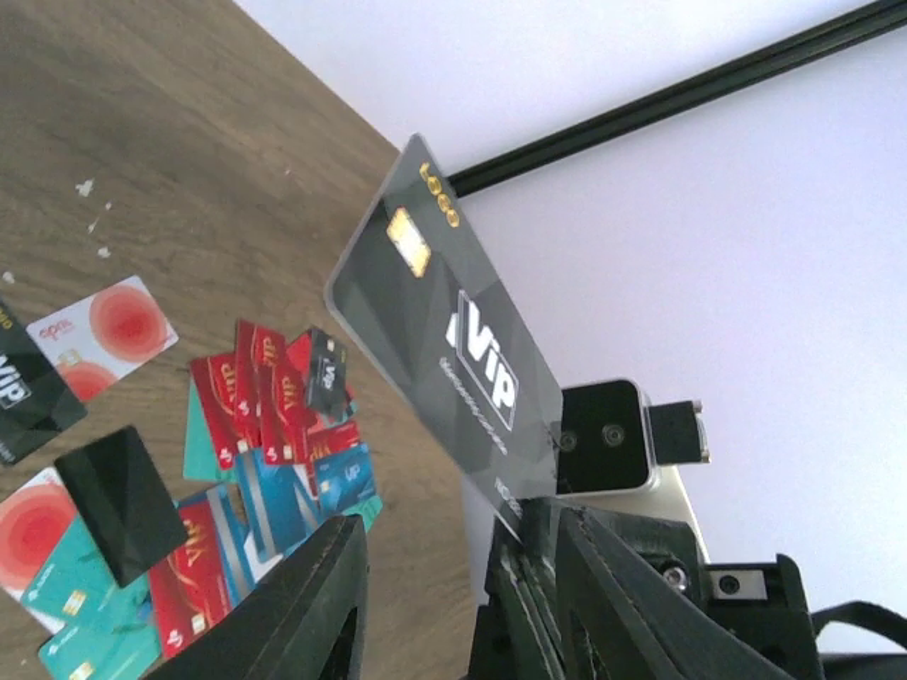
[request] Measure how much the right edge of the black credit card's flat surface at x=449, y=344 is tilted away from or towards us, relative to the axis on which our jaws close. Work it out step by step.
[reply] Normal (right, down, forward): (0.85, -0.18, -0.49)
Line between the fingertips: (1.00, -0.01, -0.02)
Result: 60° away from us
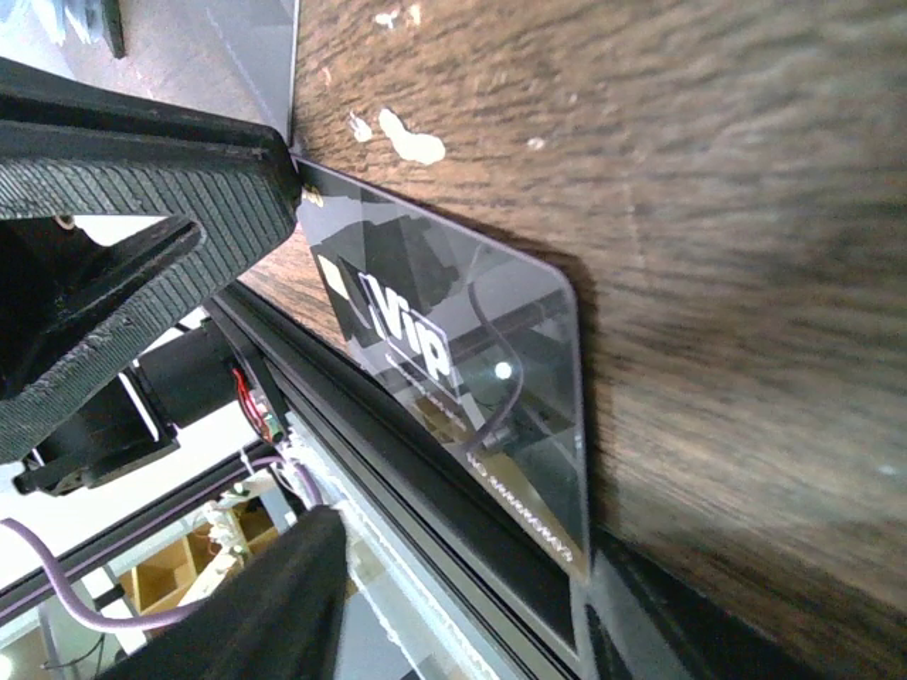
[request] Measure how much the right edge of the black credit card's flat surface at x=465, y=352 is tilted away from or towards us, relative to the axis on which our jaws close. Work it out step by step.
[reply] Normal (right, down, forward): (-0.81, 0.44, -0.40)
Line between the fingertips: (1.00, 0.00, -0.01)
Result: 53° towards us
